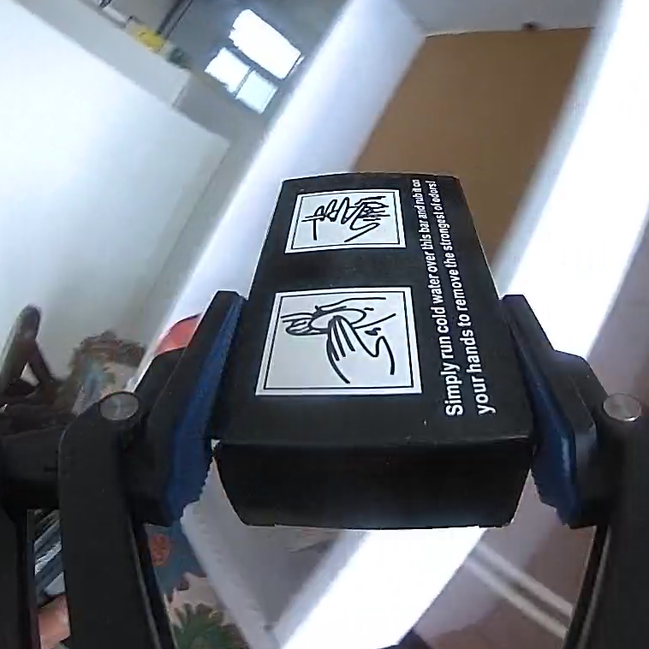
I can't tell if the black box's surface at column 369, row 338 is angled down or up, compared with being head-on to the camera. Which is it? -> up
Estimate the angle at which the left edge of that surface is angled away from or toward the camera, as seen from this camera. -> 5 deg away
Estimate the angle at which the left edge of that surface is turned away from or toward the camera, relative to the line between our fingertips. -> 4 deg away
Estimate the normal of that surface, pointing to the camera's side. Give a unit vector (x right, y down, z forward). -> [-0.11, -0.73, -0.68]
